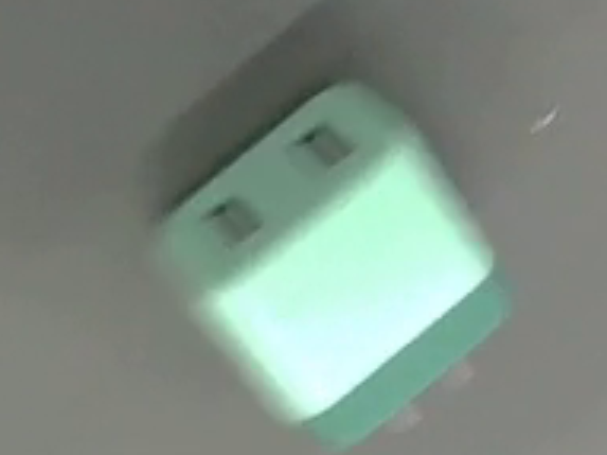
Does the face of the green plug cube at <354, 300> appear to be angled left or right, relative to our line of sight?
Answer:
Right
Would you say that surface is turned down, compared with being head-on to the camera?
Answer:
Yes
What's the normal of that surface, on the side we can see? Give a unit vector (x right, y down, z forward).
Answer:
[0.41, 0.43, -0.81]
